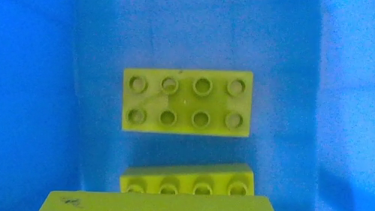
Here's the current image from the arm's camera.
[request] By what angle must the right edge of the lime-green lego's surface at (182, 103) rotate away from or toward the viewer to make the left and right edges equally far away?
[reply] turn it away from the viewer by 2°
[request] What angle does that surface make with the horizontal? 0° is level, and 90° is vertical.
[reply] 1°
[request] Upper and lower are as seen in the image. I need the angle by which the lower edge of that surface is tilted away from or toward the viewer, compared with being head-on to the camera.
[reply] away by 1°
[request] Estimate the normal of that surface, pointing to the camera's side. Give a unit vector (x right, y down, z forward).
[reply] (-0.02, 0.02, -1.00)
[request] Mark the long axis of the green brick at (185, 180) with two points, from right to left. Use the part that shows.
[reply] (253, 180) and (120, 179)
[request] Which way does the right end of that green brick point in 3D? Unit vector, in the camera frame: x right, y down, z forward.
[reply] (1.00, -0.01, 0.05)
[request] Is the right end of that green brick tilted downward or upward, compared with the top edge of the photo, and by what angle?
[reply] 0°
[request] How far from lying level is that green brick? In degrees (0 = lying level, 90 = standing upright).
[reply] 4°
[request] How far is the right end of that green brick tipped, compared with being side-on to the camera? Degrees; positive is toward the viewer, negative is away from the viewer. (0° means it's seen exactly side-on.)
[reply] -2
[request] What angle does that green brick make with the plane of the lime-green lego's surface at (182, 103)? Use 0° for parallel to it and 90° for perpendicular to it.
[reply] 4°
